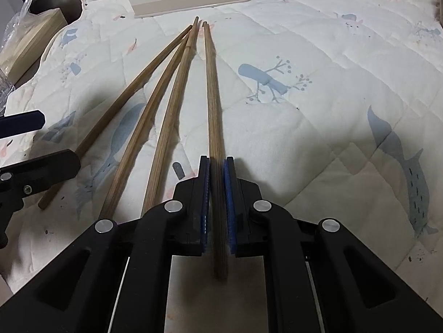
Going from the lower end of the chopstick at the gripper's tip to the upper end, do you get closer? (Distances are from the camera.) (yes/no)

no

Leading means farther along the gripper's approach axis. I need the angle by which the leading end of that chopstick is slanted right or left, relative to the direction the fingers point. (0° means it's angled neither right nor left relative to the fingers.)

3° left

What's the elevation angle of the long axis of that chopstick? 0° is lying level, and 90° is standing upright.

0°

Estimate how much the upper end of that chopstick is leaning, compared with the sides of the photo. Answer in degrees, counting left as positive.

3

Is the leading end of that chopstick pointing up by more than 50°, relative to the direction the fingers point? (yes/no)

no

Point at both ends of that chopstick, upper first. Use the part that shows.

column 209, row 21 and column 223, row 281

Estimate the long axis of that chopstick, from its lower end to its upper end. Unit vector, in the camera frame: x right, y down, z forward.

x=-0.06, y=-0.89, z=0.45

